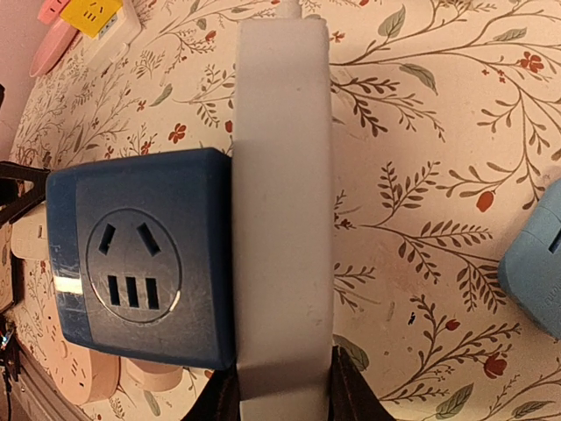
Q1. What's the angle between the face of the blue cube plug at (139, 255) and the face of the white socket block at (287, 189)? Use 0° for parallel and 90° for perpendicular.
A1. 3 deg

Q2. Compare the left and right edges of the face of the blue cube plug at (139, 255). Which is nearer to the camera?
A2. right

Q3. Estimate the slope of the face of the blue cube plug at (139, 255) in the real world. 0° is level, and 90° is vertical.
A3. 24 deg

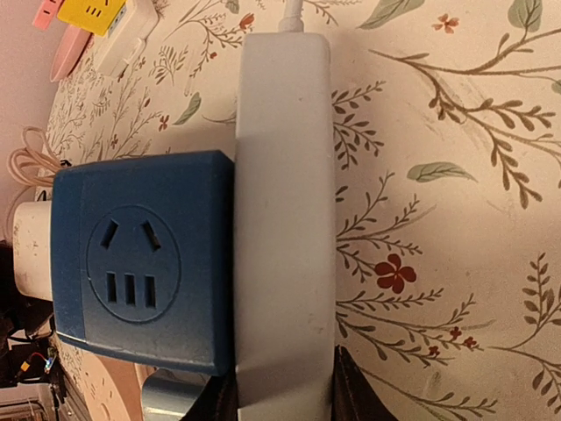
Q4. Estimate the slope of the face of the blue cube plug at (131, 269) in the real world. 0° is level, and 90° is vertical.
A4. 28 deg

